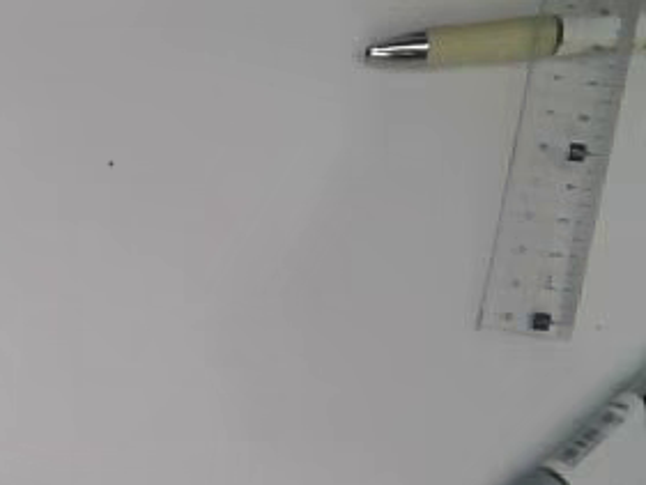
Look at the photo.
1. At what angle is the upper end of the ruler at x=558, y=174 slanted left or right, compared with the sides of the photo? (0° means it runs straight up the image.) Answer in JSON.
{"direction": "right", "degrees": 12}
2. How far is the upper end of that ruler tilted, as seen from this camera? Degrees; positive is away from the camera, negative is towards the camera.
18
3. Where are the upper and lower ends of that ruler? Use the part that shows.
x=595, y=0 and x=522, y=334
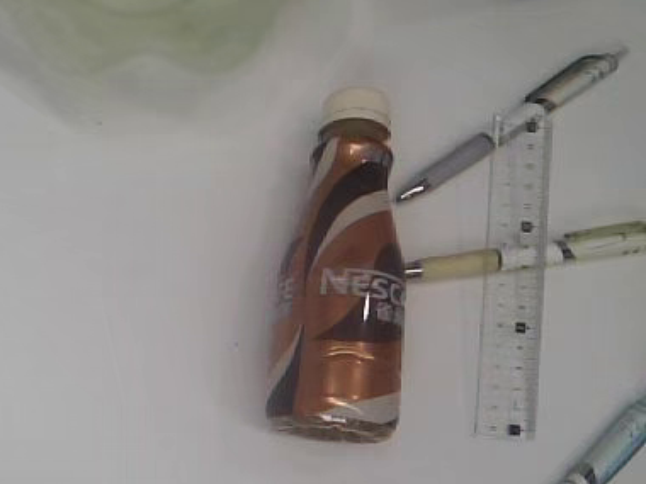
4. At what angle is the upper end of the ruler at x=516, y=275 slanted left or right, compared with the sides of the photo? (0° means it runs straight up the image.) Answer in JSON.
{"direction": "right", "degrees": 3}
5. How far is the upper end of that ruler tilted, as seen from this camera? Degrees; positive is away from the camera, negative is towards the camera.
17
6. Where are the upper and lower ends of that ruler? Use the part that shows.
x=526, y=104 and x=506, y=439
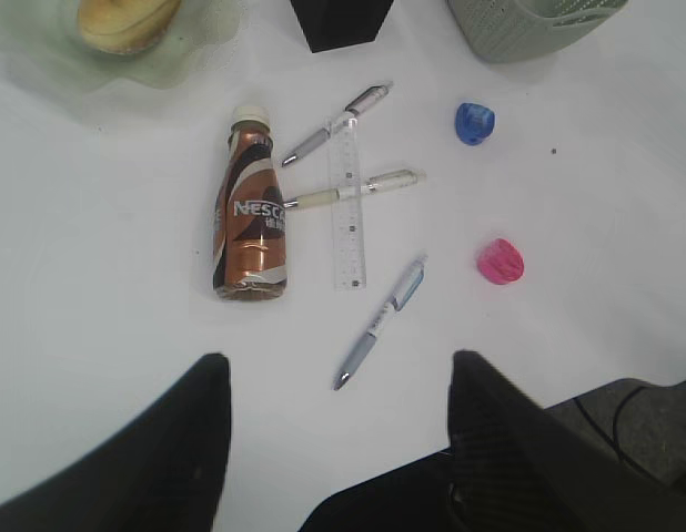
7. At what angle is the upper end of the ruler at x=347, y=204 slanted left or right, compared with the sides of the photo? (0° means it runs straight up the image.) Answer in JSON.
{"direction": "left", "degrees": 1}
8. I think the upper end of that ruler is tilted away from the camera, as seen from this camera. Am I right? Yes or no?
Yes
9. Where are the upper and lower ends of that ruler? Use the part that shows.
x=345, y=118 and x=349, y=289
